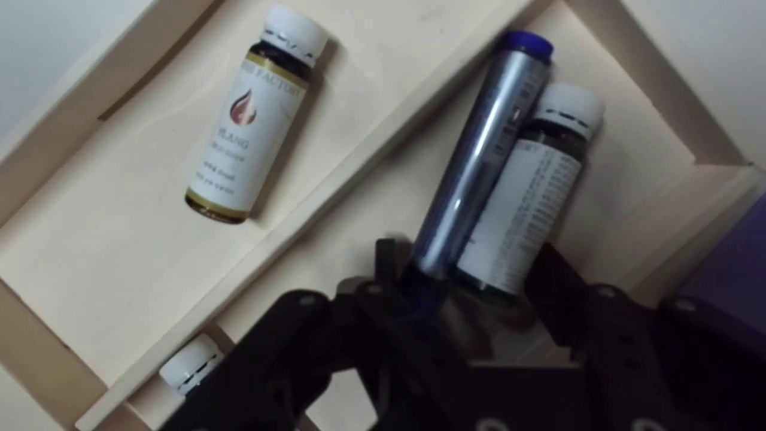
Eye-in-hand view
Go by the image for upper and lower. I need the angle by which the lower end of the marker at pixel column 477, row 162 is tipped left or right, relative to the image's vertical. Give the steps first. Ends: lower column 424, row 276; upper column 537, row 35
Result: 25 deg left.
